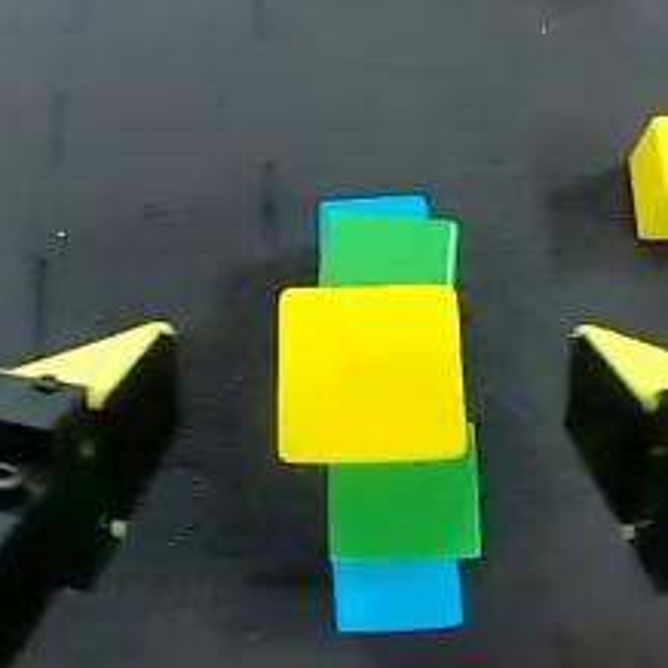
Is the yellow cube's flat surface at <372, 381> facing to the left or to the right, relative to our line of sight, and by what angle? 2° to the left
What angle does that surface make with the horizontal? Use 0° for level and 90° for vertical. 0°
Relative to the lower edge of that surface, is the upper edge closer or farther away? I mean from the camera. farther away
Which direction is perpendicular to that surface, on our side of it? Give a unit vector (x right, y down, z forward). (-0.09, -0.22, -0.97)
